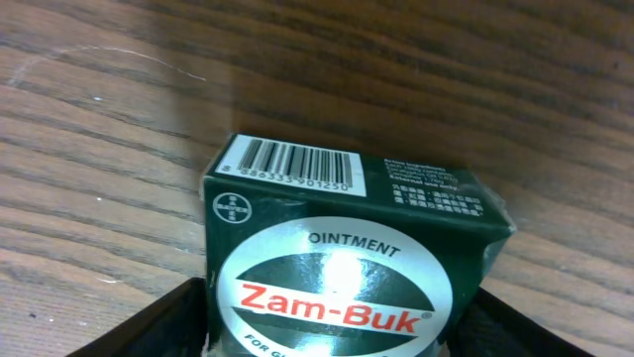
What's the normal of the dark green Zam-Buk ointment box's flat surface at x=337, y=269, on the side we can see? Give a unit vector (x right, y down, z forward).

[-0.05, 0.41, -0.91]

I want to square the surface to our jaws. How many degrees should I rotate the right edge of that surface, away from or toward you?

Turn it away from me by 2°.

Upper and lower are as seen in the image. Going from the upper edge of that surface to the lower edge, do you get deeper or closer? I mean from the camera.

Deeper.

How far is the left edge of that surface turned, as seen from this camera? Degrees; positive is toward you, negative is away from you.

0

